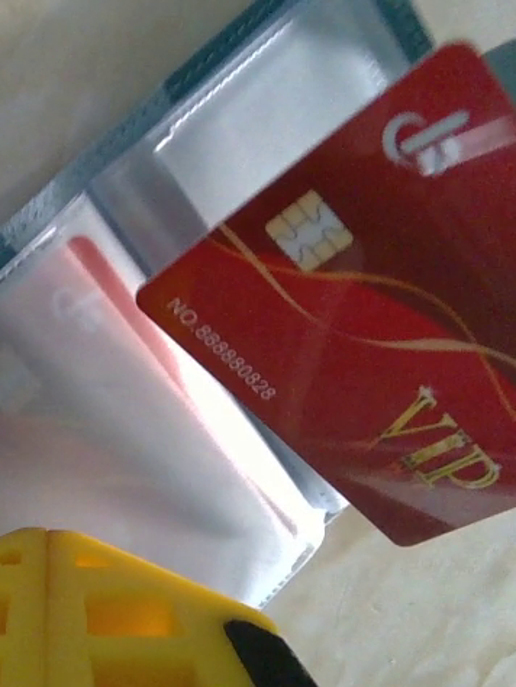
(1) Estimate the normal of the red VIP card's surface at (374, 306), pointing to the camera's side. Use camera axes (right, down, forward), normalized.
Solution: (0.08, 0.57, -0.82)
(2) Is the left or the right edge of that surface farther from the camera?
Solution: The right edge.
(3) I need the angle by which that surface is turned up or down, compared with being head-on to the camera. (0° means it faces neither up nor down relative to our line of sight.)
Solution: 32° down.
